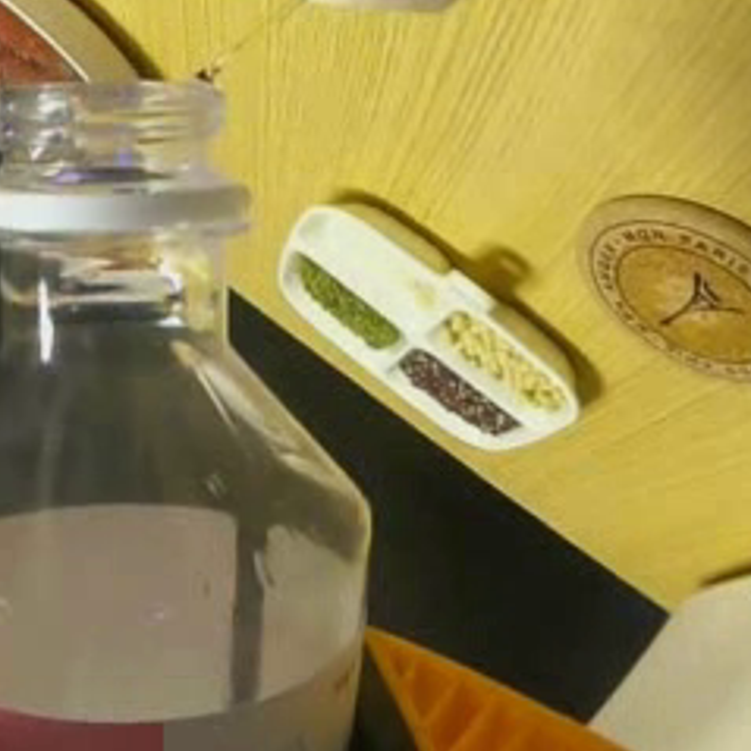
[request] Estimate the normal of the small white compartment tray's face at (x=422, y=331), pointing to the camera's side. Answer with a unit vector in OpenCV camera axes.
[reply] [-0.64, 0.67, -0.39]
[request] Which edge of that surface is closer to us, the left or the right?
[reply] the right edge
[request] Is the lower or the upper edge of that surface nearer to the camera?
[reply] the upper edge
